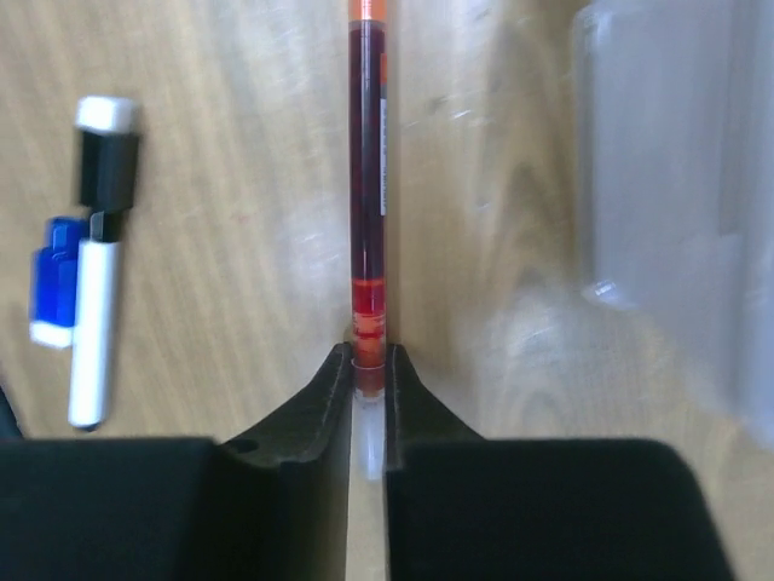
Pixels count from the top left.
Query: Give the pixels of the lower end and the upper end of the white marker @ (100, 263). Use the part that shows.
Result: (83, 430) and (117, 96)
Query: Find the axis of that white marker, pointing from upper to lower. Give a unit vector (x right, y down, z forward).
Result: (-0.30, 0.89, 0.35)
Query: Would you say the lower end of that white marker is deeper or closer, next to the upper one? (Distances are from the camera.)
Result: deeper
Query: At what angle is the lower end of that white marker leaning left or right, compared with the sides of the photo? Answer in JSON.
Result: {"direction": "left", "degrees": 6}
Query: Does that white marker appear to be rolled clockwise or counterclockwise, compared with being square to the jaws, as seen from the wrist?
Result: clockwise
